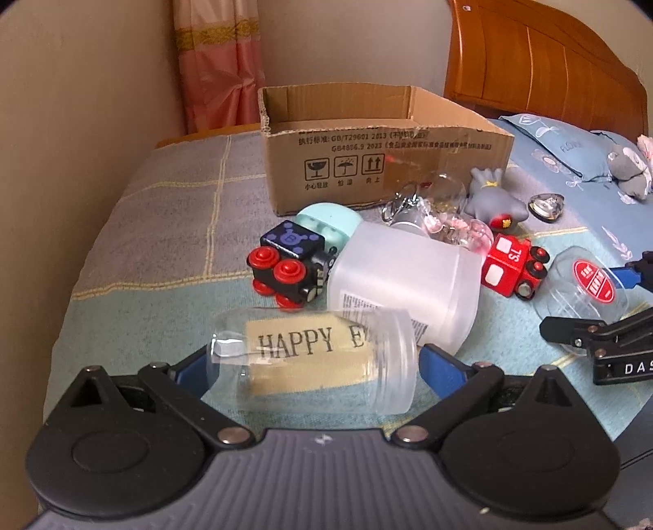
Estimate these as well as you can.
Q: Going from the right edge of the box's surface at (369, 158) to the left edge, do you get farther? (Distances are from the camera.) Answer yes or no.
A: no
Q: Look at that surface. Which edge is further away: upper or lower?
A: lower
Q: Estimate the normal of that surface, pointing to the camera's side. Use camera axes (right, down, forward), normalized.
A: [0.24, 0.68, -0.69]
